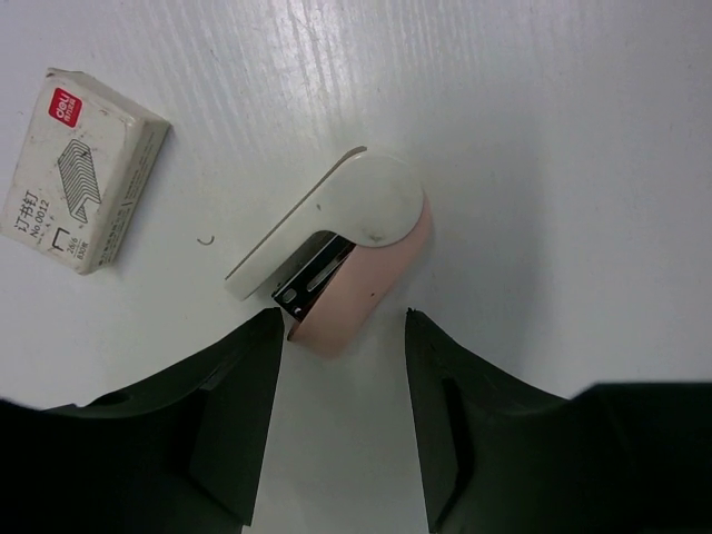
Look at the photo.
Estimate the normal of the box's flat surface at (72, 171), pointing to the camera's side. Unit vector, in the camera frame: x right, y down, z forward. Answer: [-0.06, 0.27, -0.96]
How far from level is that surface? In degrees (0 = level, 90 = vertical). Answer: 2 degrees
